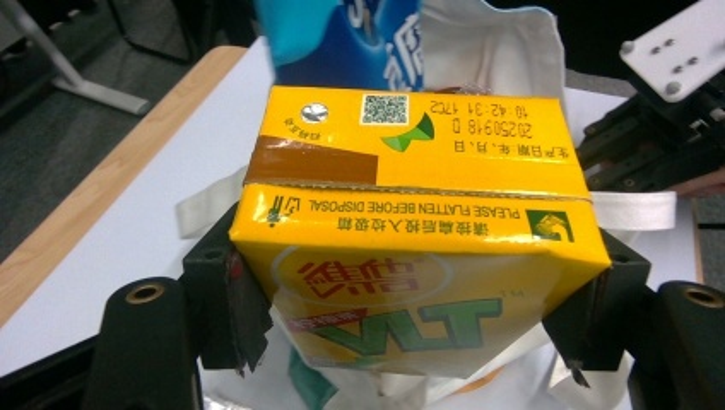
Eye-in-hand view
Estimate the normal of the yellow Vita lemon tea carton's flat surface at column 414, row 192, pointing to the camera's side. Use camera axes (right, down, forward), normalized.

x=-0.02, y=-0.47, z=-0.88

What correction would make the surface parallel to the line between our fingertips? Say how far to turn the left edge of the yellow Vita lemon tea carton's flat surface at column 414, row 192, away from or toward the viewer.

Turn it toward the viewer by 1 degree.

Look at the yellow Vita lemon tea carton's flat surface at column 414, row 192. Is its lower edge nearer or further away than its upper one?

Nearer.

